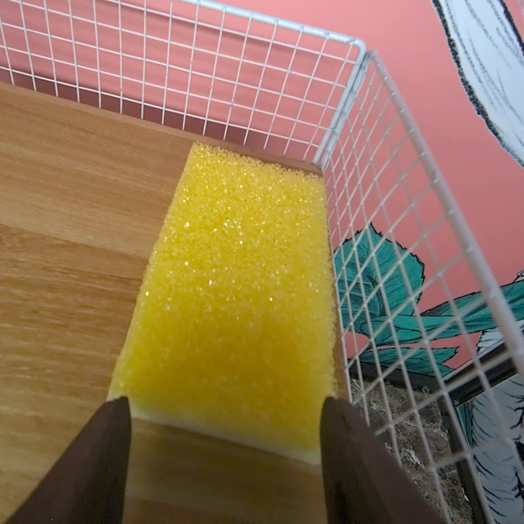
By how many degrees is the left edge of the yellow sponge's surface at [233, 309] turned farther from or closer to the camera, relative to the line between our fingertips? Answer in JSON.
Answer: {"direction": "closer", "degrees": 10}
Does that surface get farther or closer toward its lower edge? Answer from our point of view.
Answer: closer
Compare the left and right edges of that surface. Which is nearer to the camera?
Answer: the left edge
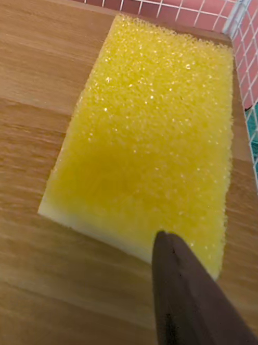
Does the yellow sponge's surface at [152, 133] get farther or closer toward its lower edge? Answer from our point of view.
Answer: closer
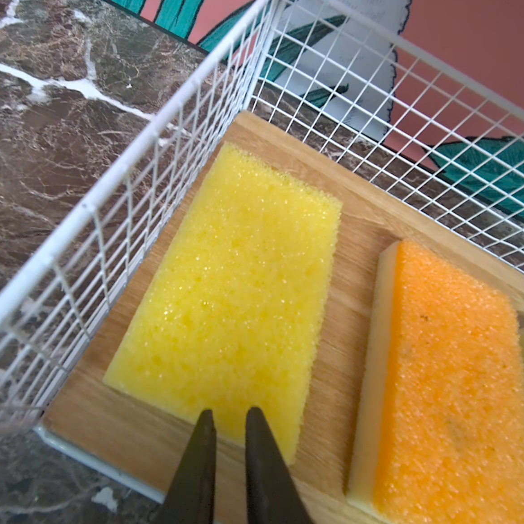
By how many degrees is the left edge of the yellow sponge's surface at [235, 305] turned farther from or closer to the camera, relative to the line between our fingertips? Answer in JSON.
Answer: {"direction": "closer", "degrees": 14}
